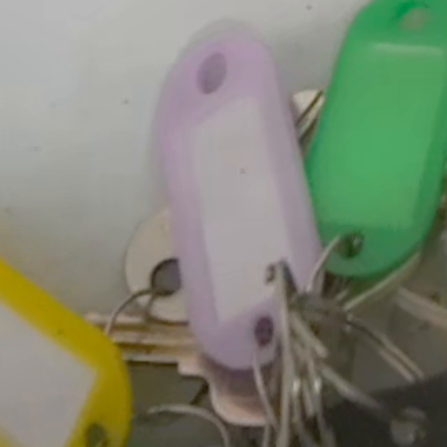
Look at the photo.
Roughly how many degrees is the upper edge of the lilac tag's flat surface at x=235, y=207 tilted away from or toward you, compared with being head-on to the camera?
Away from me by 10°.
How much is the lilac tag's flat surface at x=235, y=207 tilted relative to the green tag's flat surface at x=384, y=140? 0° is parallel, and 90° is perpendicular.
11°.
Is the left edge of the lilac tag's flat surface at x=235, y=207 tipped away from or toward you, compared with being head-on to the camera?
Away from me.
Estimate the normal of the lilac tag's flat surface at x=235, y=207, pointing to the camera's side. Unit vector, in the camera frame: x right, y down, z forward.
(-0.36, -0.14, -0.92)
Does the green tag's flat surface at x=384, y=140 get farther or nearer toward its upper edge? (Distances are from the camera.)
Farther.
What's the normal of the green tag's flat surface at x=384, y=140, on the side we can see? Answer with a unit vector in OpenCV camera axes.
(-0.23, -0.29, -0.93)
